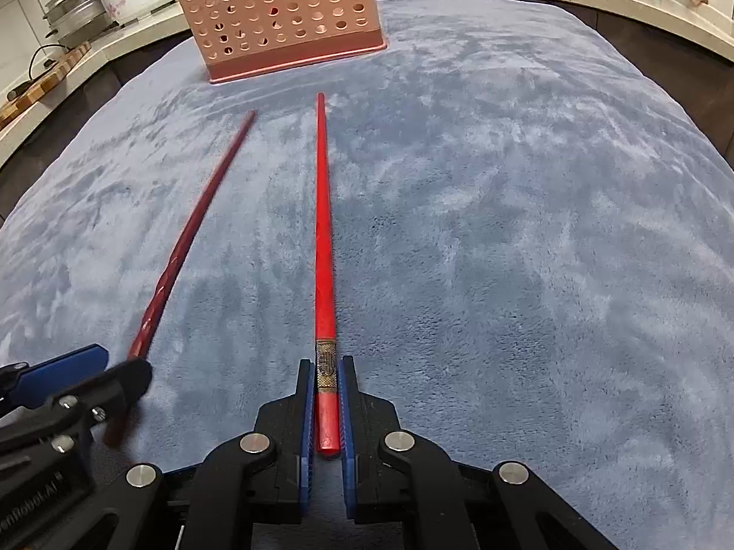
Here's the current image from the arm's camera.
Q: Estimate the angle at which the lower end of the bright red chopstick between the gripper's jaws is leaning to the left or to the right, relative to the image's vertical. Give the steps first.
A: Ends: lower (328, 455); upper (320, 93)
Result: 1 degree right
